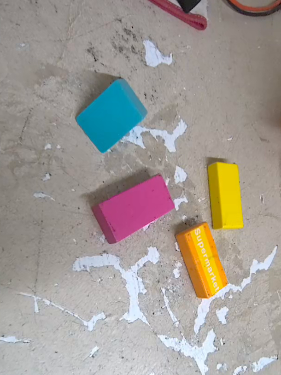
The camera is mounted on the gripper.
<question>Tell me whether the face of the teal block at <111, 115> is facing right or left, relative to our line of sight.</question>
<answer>Left.</answer>
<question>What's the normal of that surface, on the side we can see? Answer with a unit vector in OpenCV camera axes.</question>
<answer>[-0.10, 0.28, -0.96]</answer>
